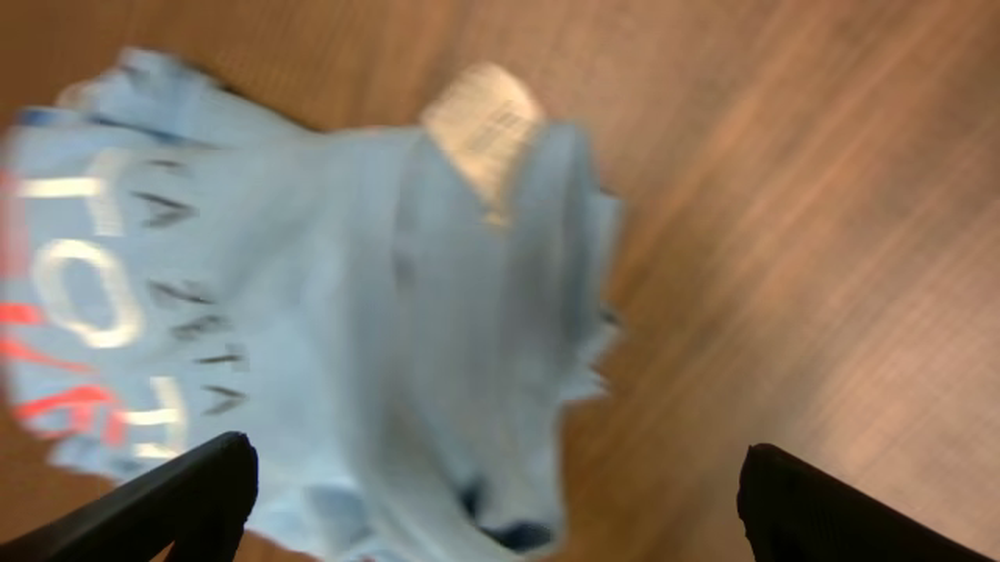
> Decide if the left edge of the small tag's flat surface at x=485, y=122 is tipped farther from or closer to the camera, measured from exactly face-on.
Farther from the camera.
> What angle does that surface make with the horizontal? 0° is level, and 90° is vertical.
3°.
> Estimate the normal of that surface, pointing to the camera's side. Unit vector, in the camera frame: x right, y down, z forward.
(-0.23, 0.09, -0.97)
